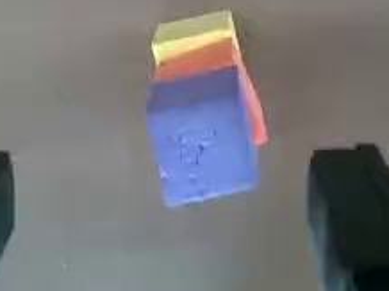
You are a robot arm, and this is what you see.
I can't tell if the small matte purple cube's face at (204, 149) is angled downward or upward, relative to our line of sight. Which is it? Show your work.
Normal (right, down, forward): (-0.12, 0.35, -0.93)
Result: Down.
